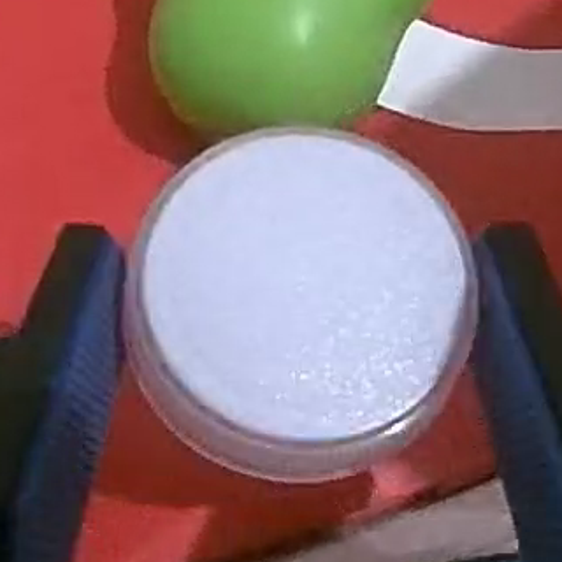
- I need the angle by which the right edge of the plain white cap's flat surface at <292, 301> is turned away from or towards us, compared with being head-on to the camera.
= Away from us by 2 deg.
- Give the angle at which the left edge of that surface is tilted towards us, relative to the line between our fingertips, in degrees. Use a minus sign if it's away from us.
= 1
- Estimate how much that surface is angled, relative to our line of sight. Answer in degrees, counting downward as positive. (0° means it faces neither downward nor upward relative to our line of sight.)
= -17
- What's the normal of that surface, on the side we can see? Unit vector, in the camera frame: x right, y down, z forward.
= [0.02, -0.32, -0.95]
